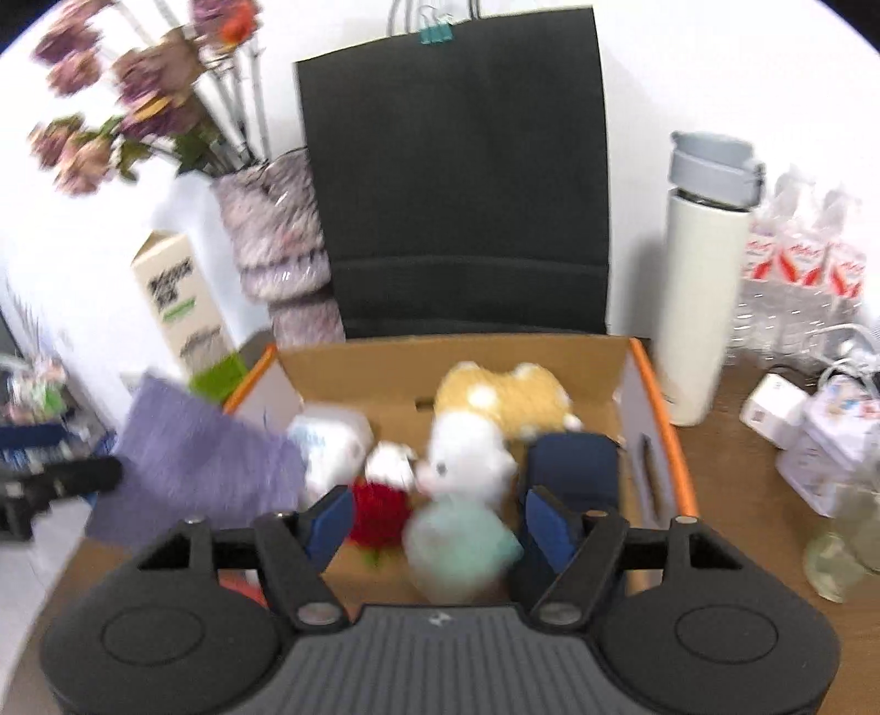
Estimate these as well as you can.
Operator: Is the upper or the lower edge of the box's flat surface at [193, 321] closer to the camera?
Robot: the upper edge
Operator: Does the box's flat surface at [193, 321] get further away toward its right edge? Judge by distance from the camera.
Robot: yes
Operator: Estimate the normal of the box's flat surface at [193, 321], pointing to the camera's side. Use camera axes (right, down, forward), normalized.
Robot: [0.71, 0.29, -0.64]
